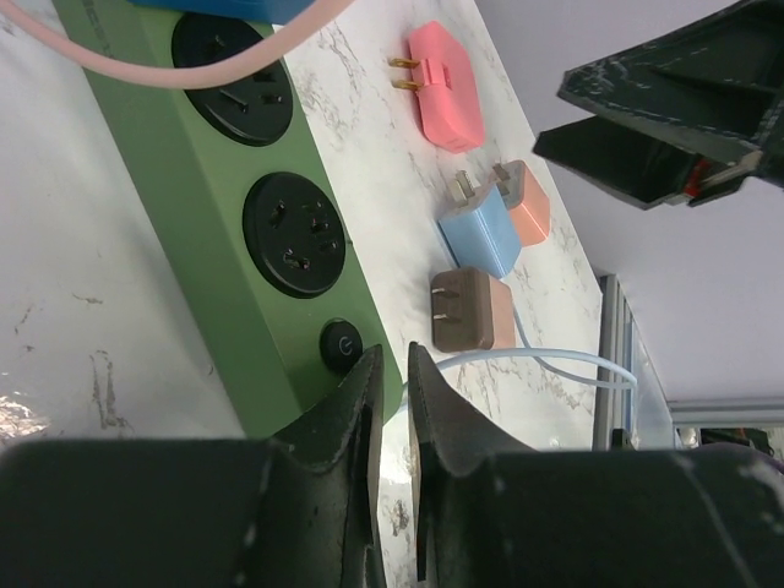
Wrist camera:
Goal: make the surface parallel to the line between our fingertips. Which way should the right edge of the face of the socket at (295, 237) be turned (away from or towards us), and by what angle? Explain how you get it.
Normal (right, down, forward): (0.79, -0.21, -0.58)
Line between the fingertips: (1.00, -0.01, -0.02)
Result: turn it towards us by 53 degrees
